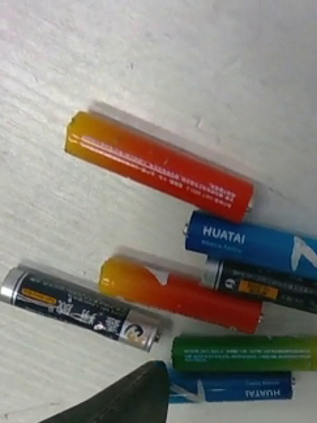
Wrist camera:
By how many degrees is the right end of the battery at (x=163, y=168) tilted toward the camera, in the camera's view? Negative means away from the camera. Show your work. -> Ends: right (x=251, y=205); left (x=67, y=127)
Axis, left to right (right, down, forward): [0.93, 0.37, -0.05]
Result: 4
